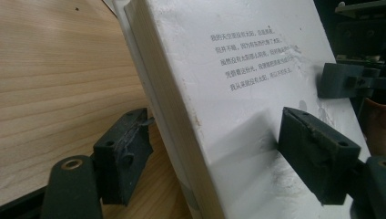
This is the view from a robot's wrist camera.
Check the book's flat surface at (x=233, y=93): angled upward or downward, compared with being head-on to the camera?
Upward.
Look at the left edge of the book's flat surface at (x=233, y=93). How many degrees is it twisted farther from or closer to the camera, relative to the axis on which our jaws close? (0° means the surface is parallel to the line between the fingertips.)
32 degrees closer to the camera.
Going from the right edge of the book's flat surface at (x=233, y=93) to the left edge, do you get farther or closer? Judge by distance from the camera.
Closer.
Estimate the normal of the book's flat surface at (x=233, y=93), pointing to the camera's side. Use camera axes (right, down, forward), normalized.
(0.53, -0.17, -0.83)
